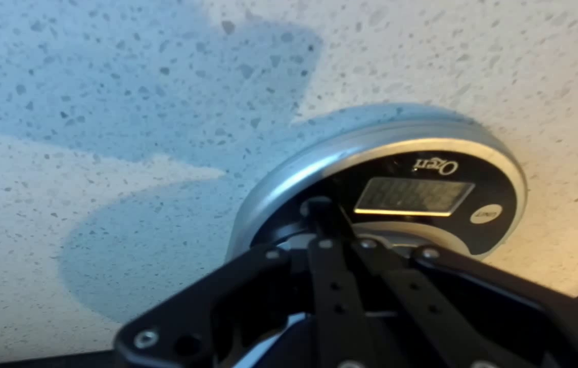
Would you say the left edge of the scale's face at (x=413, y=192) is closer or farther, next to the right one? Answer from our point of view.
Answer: Closer
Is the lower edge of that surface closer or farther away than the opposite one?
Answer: Farther away
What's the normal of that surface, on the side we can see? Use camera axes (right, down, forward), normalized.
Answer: x=0.17, y=0.70, z=-0.69
